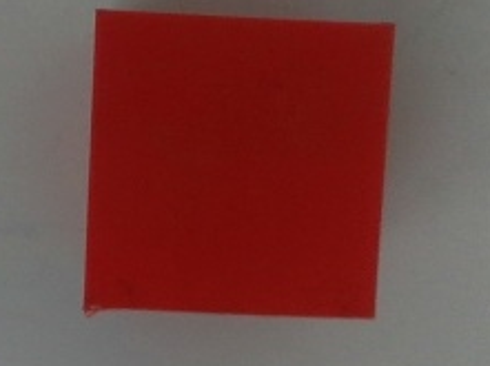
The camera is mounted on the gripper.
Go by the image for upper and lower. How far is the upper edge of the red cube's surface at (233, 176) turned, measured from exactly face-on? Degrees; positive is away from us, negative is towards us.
-6

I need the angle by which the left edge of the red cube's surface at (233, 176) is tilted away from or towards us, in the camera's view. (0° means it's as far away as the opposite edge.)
towards by 5 deg

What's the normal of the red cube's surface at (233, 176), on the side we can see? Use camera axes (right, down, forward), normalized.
x=0.10, y=0.11, z=-0.99

